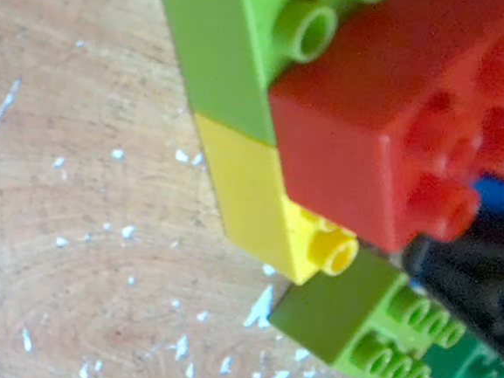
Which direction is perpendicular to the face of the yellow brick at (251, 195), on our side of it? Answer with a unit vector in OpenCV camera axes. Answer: x=-0.61, y=0.65, z=-0.45
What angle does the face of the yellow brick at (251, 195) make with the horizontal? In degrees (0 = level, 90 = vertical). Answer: 89°
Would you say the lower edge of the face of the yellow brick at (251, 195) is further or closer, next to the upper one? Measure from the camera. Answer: Further
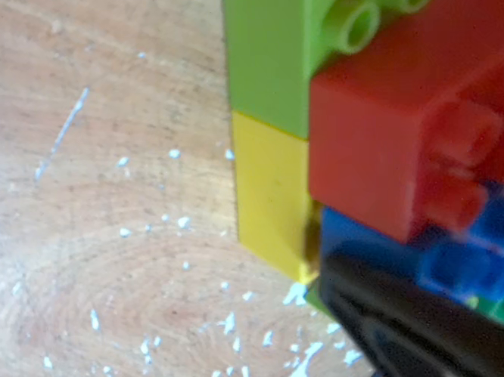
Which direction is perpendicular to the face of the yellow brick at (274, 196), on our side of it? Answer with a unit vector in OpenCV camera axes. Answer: x=-0.57, y=0.57, z=-0.59
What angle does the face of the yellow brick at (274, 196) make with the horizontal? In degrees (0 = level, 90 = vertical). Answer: 84°
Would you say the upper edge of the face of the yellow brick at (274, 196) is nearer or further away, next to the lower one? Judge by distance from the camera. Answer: Nearer
